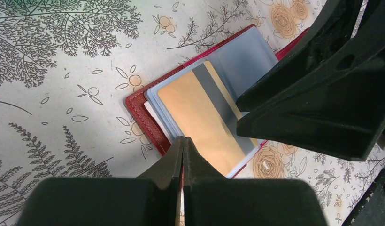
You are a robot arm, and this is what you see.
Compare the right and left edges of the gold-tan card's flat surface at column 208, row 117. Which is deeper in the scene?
the right edge
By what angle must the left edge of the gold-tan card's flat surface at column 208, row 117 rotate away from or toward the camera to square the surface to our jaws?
turn it away from the camera by 22 degrees
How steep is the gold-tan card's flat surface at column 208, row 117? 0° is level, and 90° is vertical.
2 degrees
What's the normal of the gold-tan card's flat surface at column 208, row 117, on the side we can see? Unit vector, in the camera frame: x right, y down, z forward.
(0.41, -0.15, -0.90)
